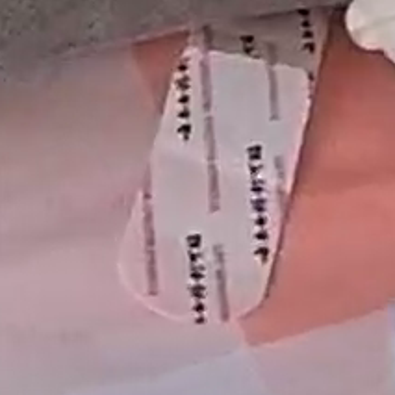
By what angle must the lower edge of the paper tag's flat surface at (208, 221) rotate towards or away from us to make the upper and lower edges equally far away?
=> Turn it away from us by 30 deg.
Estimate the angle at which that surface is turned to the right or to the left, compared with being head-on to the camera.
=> Right by 6 deg.
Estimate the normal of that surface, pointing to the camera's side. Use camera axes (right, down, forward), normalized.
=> x=0.08, y=-0.51, z=-0.86
